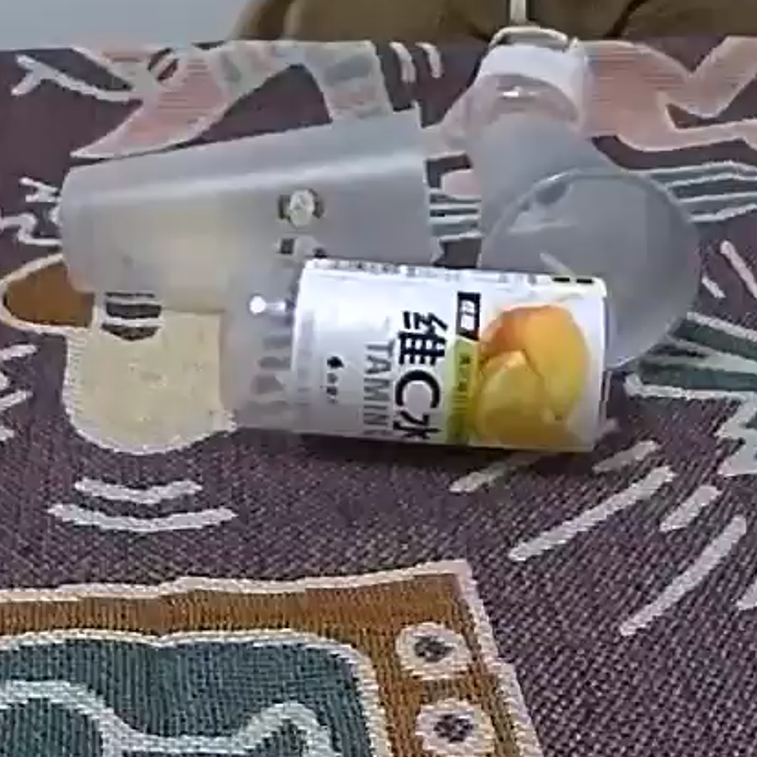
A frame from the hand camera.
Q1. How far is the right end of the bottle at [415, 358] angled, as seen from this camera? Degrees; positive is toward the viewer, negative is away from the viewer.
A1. 2

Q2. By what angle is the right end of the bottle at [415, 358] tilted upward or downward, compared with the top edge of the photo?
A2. 6° down

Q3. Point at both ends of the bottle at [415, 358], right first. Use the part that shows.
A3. [609, 376] and [221, 334]

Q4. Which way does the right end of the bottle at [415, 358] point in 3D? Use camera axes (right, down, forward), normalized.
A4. [0.99, 0.12, -0.06]

